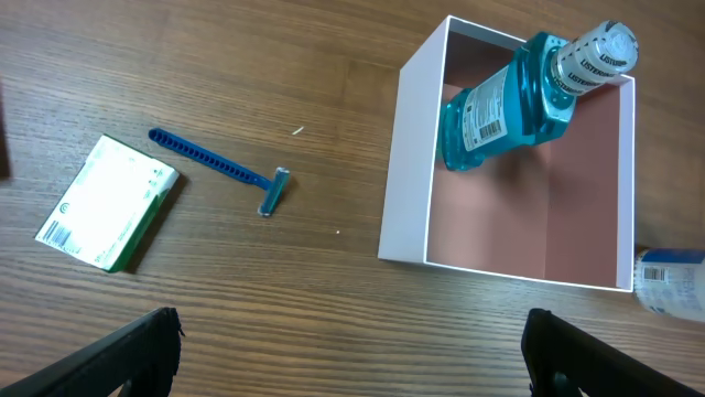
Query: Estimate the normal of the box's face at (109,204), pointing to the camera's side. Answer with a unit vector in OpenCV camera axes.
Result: x=0.25, y=-0.13, z=-0.96
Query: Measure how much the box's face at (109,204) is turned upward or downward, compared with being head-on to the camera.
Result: up by 7°
